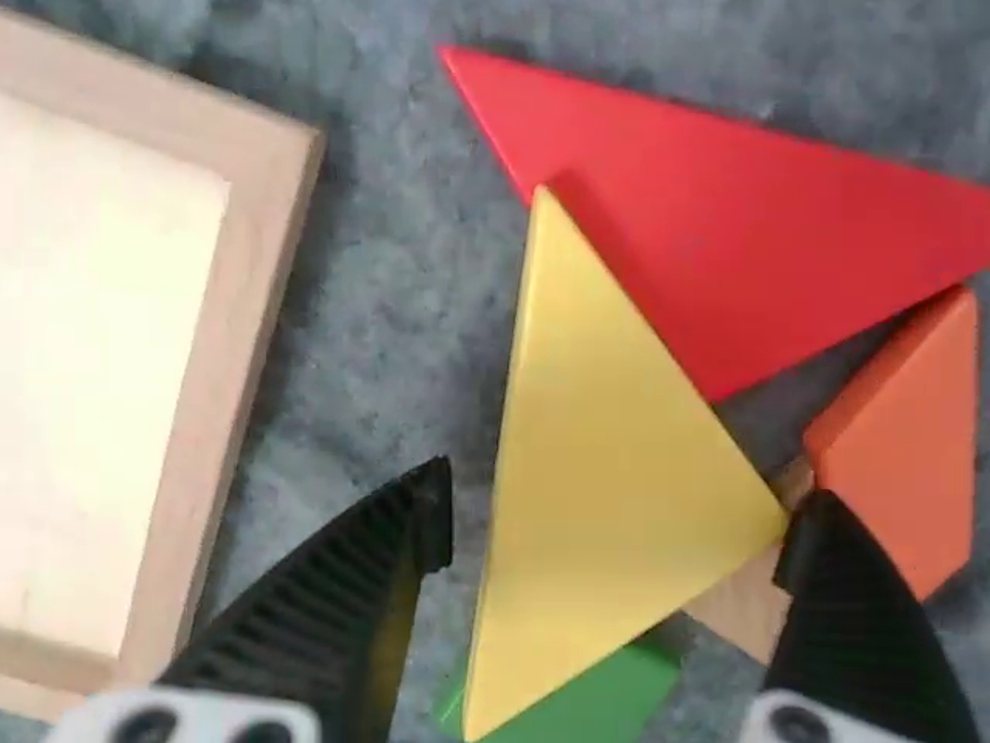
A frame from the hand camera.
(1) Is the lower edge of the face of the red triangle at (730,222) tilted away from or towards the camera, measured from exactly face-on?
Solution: Away.
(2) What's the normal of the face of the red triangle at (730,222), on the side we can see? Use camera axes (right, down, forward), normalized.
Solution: (-0.01, 0.33, -0.94)
